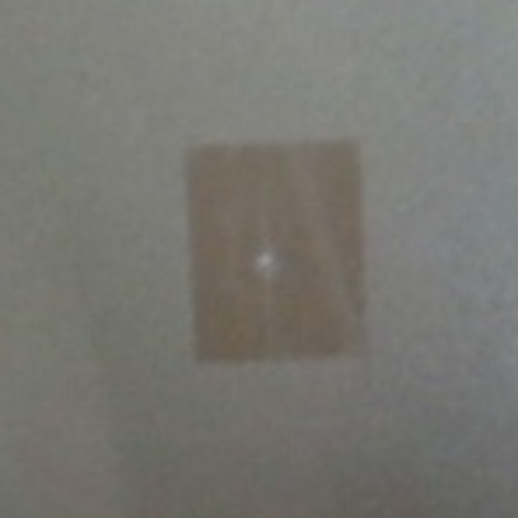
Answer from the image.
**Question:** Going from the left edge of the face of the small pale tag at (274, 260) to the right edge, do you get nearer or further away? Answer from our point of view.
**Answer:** Nearer.

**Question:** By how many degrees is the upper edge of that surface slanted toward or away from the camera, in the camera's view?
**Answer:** 10 degrees away.

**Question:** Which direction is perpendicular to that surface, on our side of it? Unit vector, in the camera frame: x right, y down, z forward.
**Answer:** (-0.19, -0.18, -0.97)

